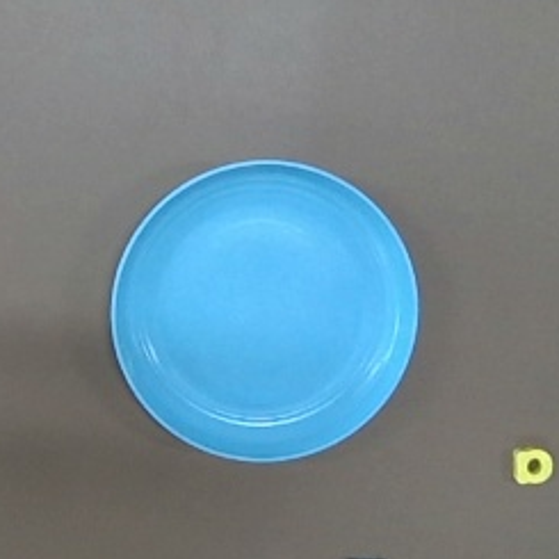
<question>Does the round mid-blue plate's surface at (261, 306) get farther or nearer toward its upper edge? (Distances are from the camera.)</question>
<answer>Nearer</answer>
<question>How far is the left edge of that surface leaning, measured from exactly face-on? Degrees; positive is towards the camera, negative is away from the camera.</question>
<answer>8</answer>
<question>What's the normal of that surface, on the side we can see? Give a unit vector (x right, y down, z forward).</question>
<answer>[0.15, 0.17, -0.97]</answer>
